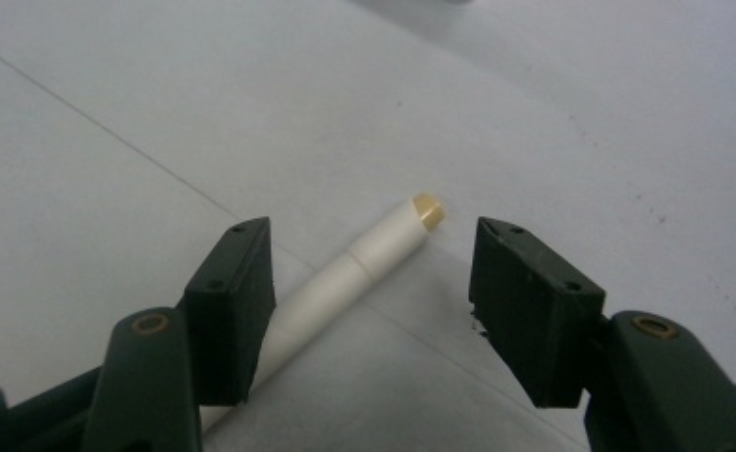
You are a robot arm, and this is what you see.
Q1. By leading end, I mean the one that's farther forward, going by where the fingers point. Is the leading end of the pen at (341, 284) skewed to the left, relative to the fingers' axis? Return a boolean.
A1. false

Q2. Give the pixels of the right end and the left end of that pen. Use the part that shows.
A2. (436, 199) and (241, 374)

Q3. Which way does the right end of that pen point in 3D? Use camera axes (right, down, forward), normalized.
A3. [0.73, -0.65, 0.20]

